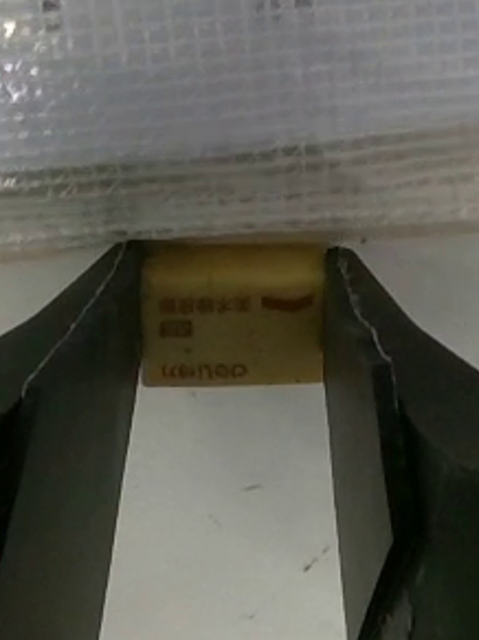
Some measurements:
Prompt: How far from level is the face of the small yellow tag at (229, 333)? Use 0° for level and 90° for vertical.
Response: 5°

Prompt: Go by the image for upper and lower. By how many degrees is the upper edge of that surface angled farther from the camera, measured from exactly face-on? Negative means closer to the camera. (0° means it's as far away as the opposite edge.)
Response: -32

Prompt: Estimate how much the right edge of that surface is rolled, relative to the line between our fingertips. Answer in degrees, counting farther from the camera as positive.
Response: 2

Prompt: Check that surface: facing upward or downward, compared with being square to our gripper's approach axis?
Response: upward

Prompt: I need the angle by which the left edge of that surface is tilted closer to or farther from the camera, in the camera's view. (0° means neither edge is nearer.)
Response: 0°

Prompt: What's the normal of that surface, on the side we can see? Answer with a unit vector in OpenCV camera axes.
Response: [0.01, 0.52, -0.85]

